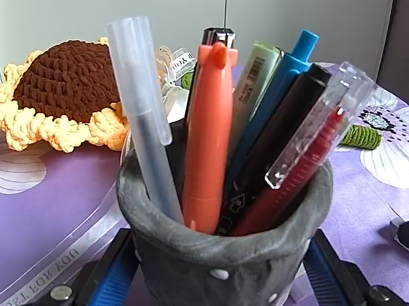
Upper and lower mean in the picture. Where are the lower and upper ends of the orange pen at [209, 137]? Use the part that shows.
[200, 233] and [219, 42]
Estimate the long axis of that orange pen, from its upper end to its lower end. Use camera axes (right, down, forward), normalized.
[-0.08, 0.93, 0.37]
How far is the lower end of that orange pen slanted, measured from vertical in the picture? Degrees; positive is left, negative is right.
6
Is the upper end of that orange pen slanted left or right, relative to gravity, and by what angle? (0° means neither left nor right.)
right by 4°
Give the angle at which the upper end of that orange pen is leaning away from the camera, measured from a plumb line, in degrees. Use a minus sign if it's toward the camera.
13
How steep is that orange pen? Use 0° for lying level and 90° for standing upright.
76°
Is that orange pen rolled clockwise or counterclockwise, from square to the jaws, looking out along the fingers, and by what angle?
clockwise by 6°
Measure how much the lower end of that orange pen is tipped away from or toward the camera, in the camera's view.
away from the camera by 21°
